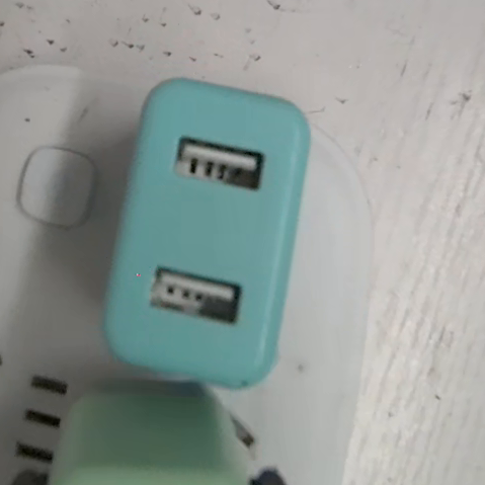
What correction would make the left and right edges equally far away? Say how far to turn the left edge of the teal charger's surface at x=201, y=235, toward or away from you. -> turn it 1° away from me
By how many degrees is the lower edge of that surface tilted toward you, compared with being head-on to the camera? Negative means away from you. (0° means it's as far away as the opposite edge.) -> -1
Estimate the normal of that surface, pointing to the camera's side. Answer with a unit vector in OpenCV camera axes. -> (0.08, 0.03, -1.00)
